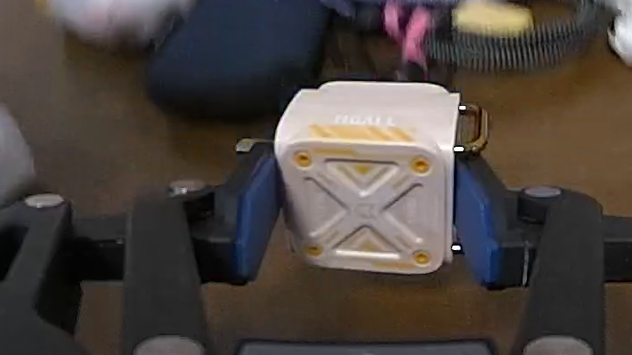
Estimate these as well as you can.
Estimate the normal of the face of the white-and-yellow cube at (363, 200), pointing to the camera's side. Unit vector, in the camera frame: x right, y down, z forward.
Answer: (-0.24, 0.59, -0.77)
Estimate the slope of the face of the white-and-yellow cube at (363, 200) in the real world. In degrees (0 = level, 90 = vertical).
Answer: 80°
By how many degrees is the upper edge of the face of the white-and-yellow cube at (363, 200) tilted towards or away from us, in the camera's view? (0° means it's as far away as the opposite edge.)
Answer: 39° towards us
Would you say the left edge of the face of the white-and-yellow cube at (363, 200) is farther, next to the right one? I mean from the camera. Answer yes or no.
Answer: yes
